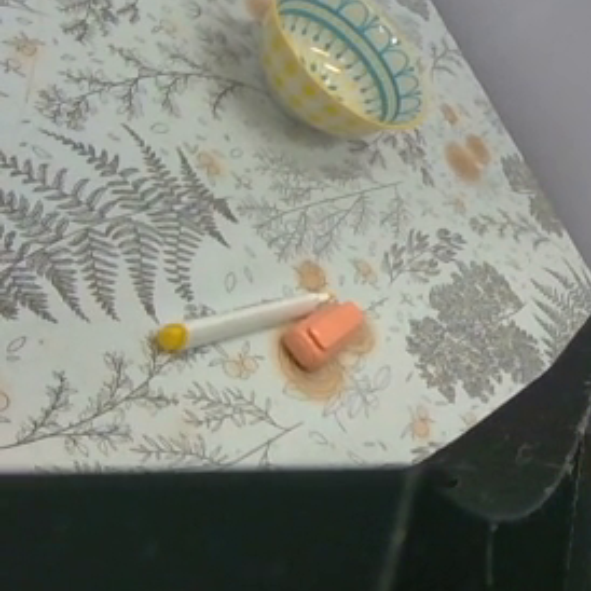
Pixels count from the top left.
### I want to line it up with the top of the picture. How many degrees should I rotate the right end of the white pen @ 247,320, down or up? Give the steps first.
Ends: right 331,297; left 157,344
Result: Turn it down by 15°.

